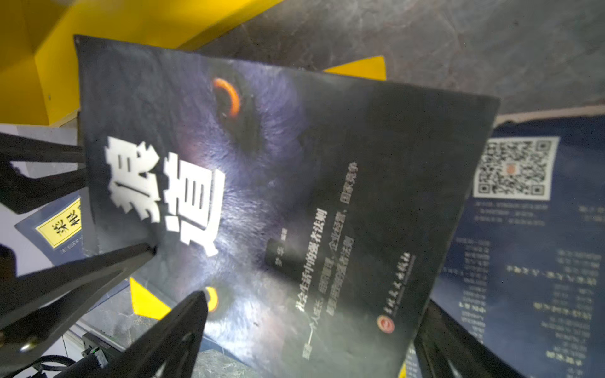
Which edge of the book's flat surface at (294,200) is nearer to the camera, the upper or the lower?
The upper edge
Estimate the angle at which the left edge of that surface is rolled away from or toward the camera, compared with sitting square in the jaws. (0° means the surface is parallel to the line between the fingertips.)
Away from the camera by 24 degrees
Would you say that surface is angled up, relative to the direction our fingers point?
Yes
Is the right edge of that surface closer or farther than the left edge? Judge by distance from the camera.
Closer
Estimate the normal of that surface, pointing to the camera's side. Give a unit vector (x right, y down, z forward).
x=-0.41, y=0.18, z=-0.90
